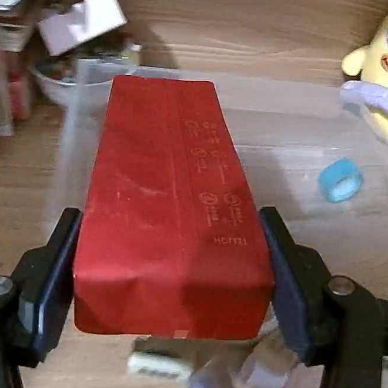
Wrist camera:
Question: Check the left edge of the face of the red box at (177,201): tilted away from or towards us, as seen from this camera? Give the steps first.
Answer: Normal (right, down, forward): x=0.16, y=-0.74, z=-0.66
Result: Towards.

